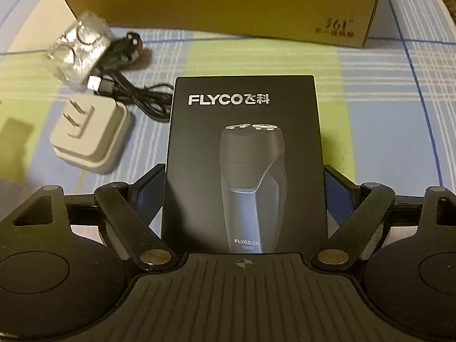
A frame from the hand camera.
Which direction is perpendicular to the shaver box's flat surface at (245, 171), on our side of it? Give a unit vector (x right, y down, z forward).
[-0.10, -0.27, -0.96]

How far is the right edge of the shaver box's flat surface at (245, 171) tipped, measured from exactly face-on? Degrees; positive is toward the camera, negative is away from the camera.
3

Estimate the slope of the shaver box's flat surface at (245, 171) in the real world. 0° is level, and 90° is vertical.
4°

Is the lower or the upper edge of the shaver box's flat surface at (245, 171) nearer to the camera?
Lower

